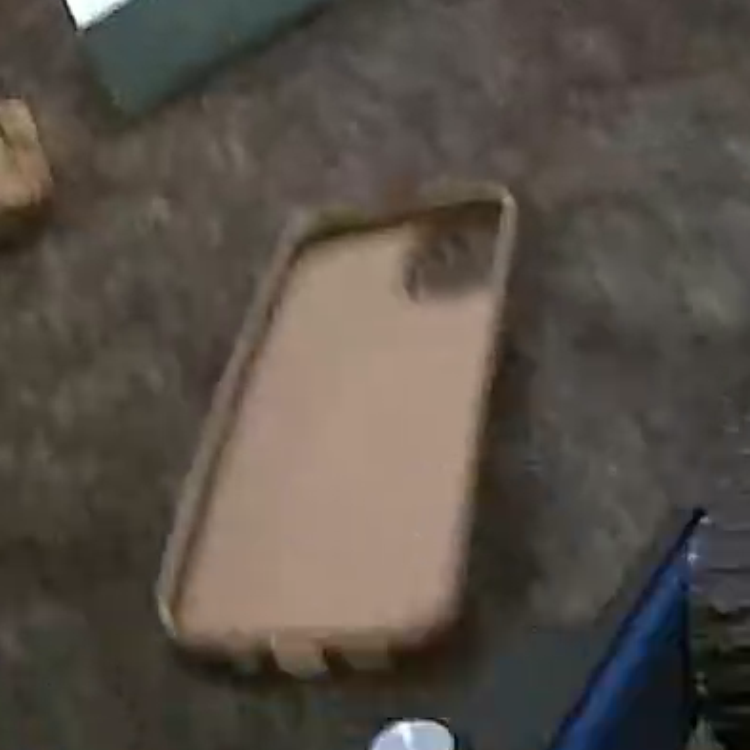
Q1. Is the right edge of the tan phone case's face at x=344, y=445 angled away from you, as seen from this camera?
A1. no

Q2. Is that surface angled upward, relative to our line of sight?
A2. yes

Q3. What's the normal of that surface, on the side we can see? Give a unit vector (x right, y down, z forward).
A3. [-0.33, -0.72, -0.62]

